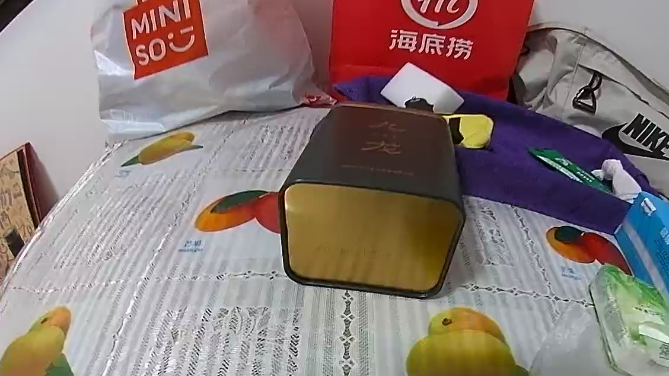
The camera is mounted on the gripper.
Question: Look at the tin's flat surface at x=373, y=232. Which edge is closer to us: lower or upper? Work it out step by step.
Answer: Normal (right, down, forward): x=-0.16, y=0.50, z=-0.85
Result: upper

